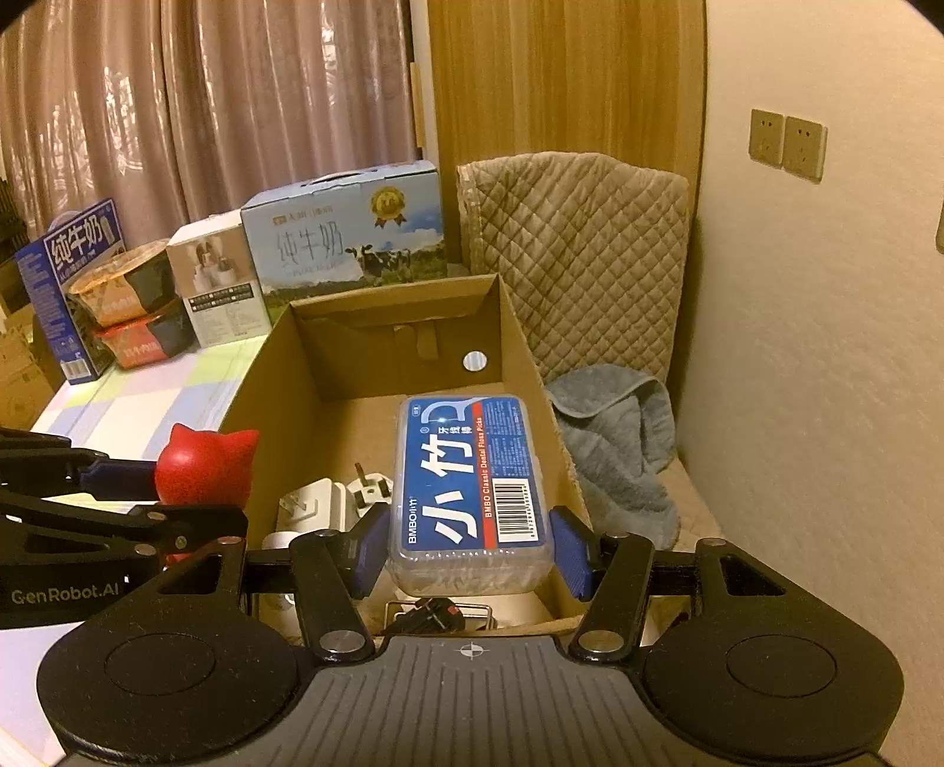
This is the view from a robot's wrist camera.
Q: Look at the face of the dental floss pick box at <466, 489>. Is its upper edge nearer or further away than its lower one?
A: Further away.
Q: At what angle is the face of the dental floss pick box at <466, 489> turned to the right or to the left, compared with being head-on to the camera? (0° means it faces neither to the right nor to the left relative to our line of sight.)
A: 1° right.
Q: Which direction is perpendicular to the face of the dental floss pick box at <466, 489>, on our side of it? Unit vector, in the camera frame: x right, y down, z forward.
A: (0.02, -0.76, -0.65)
